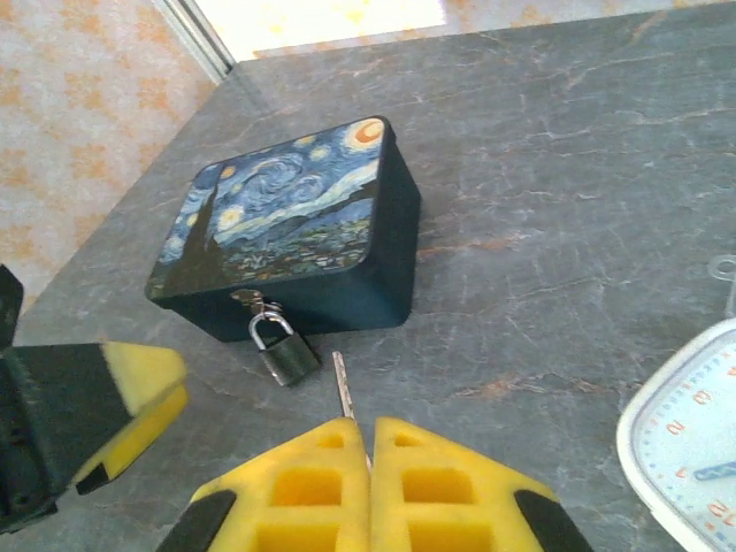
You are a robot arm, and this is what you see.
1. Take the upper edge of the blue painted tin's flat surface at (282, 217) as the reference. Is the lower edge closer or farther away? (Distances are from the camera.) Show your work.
Normal (right, down, forward): [-0.41, -0.52, -0.75]
Result: closer
